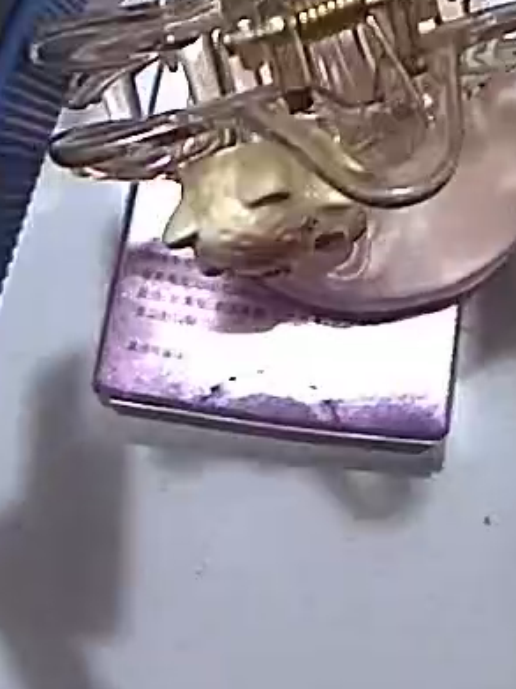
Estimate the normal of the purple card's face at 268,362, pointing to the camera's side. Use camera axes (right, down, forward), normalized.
[-0.02, 0.01, -1.00]

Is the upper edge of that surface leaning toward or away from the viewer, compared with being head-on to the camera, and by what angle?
toward the viewer by 2 deg

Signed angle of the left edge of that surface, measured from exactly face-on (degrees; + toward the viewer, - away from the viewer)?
0

